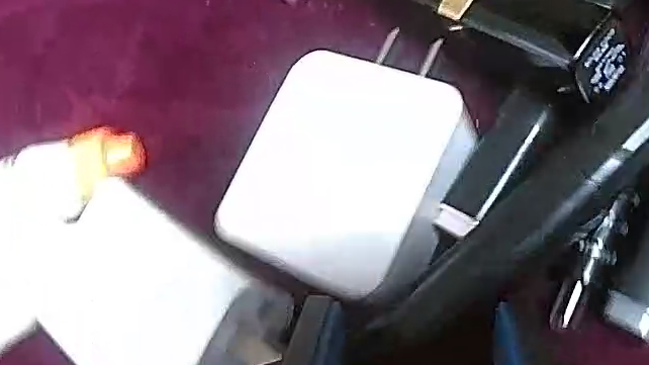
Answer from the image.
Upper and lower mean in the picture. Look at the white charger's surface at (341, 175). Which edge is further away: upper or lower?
upper
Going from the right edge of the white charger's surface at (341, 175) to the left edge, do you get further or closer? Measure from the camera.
further
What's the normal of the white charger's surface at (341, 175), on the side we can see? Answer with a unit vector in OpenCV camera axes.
(-0.41, -0.31, -0.86)
